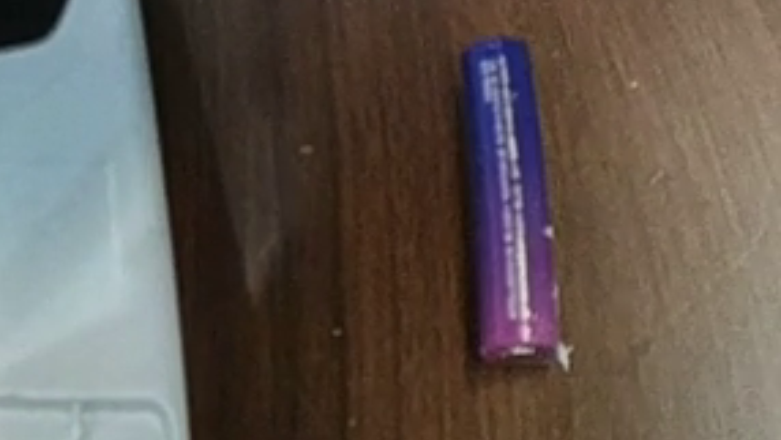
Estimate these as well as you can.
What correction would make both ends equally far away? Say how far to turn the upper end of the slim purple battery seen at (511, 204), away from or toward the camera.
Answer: Turn it toward the camera by 24 degrees.
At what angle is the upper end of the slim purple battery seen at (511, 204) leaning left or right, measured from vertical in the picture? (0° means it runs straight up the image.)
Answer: Left by 5 degrees.
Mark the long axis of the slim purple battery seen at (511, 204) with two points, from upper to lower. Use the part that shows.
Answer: (491, 38) and (520, 371)
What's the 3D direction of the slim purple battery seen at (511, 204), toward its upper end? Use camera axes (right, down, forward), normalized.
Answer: [-0.03, -0.92, 0.39]
